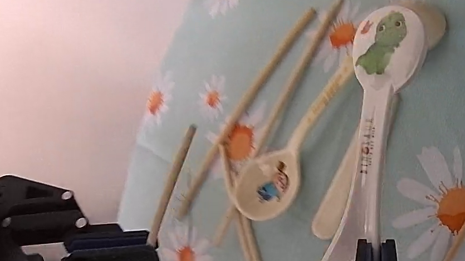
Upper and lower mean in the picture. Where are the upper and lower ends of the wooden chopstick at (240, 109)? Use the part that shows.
(313, 9) and (178, 217)
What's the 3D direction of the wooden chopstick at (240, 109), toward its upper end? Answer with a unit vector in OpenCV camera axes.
(0.52, -0.81, -0.27)
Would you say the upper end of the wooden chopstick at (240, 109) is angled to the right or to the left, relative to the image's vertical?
Right.
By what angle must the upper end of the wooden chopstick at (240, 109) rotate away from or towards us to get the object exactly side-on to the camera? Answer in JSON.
{"turn": "away", "degrees": 14}
